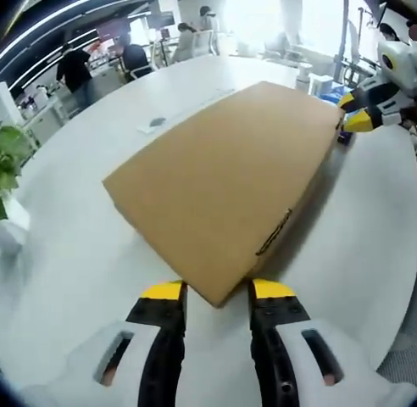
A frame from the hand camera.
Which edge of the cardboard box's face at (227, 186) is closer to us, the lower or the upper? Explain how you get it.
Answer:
Normal (right, down, forward): x=-0.12, y=-0.53, z=-0.84
Result: lower
